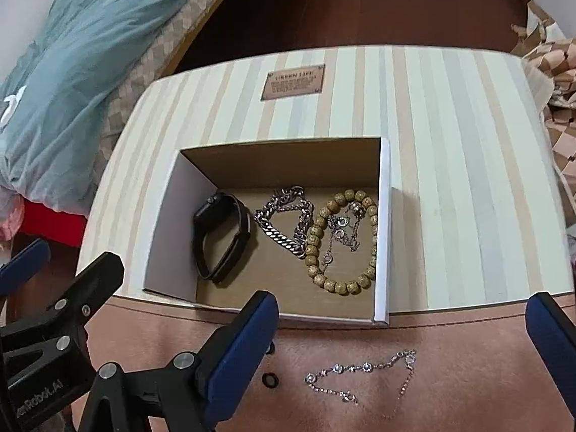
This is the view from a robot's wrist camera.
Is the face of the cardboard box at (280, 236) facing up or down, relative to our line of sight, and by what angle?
18° up
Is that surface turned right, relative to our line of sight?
no
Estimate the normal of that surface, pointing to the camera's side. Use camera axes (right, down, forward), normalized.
(-0.34, -0.35, -0.87)
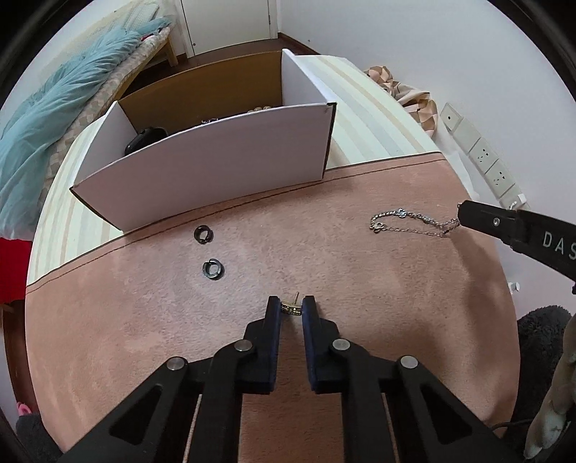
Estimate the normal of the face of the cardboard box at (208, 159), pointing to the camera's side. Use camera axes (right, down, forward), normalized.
(0.25, 0.87, -0.42)
